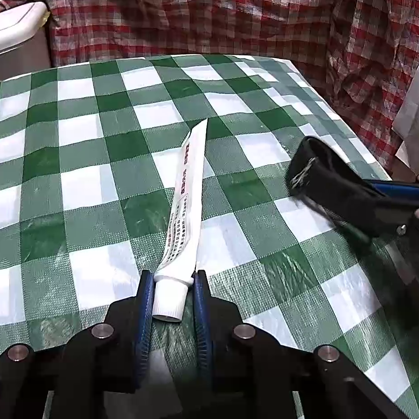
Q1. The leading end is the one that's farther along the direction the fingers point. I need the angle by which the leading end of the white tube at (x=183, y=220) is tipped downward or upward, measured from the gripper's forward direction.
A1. 34 degrees upward

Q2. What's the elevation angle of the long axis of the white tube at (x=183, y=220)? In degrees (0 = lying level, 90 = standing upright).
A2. 6 degrees

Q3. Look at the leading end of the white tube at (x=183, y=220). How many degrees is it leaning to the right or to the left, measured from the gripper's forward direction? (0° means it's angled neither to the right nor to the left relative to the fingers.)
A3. 9 degrees to the right

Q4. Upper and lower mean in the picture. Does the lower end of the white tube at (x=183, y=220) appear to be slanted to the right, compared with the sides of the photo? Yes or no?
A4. No

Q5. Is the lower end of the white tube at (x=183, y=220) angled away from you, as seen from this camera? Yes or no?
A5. No

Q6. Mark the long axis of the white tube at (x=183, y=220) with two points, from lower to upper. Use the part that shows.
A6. (x=168, y=321) and (x=197, y=118)

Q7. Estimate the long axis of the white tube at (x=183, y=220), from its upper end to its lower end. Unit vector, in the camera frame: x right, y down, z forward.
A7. x=-0.05, y=0.76, z=-0.65

